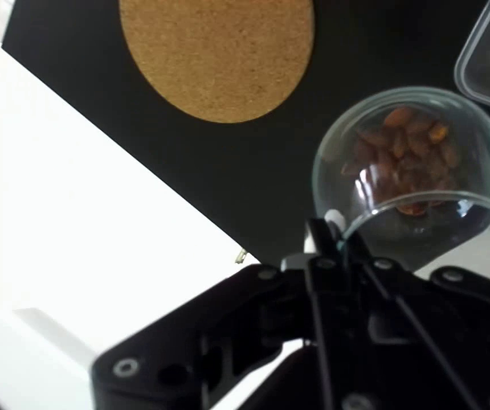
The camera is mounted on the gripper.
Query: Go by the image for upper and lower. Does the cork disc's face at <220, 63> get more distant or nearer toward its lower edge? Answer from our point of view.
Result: More distant
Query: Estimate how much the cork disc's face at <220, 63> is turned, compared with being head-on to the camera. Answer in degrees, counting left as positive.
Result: 21
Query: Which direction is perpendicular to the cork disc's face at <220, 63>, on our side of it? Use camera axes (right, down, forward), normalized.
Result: x=-0.29, y=0.56, z=-0.77
